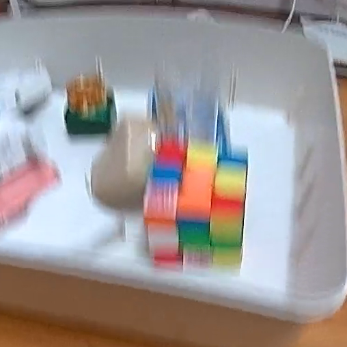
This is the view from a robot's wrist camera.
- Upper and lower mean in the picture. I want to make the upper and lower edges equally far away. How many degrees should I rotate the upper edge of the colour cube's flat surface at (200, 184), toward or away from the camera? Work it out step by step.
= Normal (right, down, forward): x=-0.01, y=-0.71, z=-0.71
Result: Turn it toward the camera by 44°.
